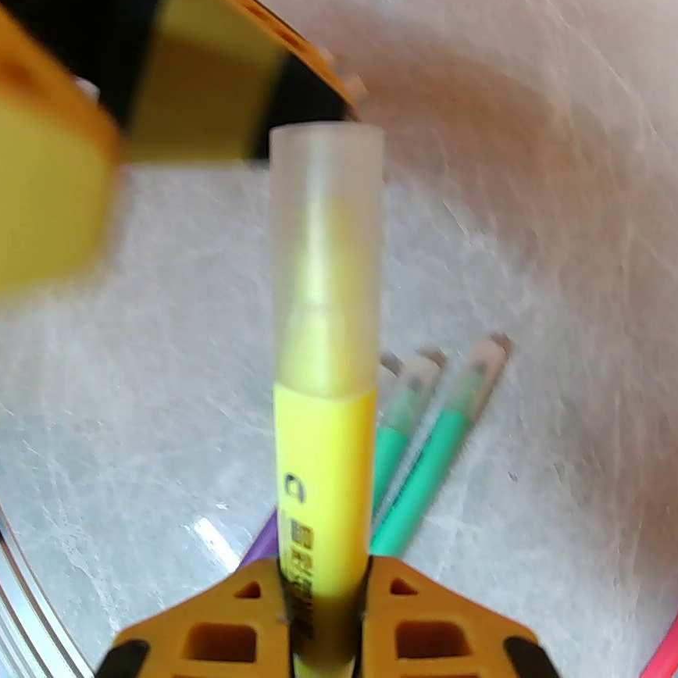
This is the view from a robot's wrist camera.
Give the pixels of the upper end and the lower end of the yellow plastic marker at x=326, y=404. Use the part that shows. x=326, y=123 and x=322, y=677
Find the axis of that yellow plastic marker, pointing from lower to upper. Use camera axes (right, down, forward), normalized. [0.01, -0.98, -0.20]
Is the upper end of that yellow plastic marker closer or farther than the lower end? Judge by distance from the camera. Closer
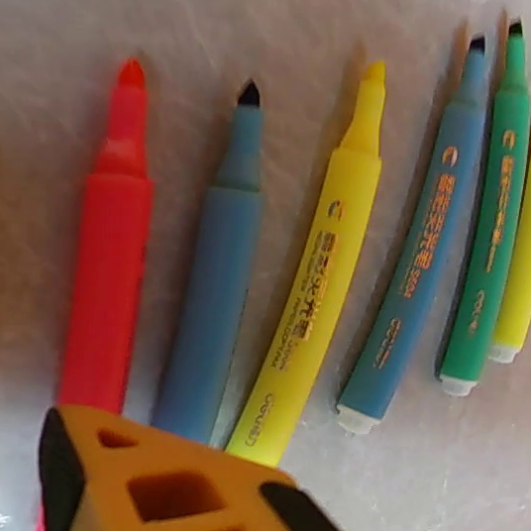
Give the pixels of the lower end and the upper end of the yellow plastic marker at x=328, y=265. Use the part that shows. x=250, y=460 and x=375, y=60
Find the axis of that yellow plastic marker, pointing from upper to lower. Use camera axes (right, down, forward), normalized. [-0.30, 0.95, -0.05]
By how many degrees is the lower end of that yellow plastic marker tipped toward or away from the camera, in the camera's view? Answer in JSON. {"direction": "toward", "degrees": 4}
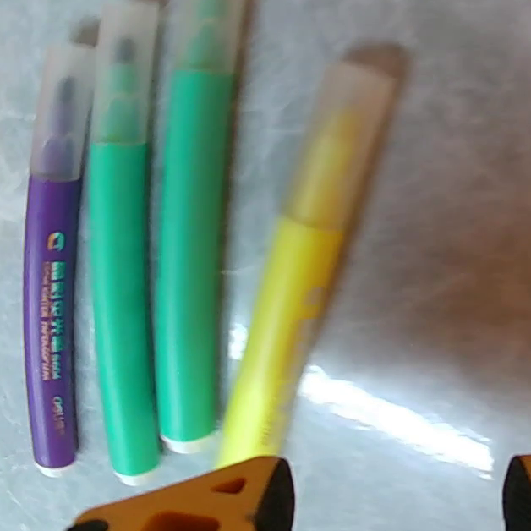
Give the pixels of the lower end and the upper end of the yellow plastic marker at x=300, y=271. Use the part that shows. x=241, y=473 and x=365, y=66
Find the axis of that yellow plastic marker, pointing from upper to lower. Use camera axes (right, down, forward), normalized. [-0.28, 0.93, 0.22]
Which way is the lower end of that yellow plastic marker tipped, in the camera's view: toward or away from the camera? Away
